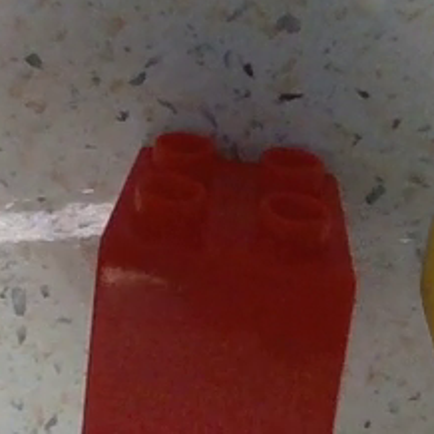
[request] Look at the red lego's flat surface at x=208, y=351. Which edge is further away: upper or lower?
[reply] The lower edge
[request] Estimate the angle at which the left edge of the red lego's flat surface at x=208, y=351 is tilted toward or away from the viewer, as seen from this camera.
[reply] 6 degrees away from the viewer
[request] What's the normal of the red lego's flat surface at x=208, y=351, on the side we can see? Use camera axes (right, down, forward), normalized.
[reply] [-0.07, 0.39, -0.92]
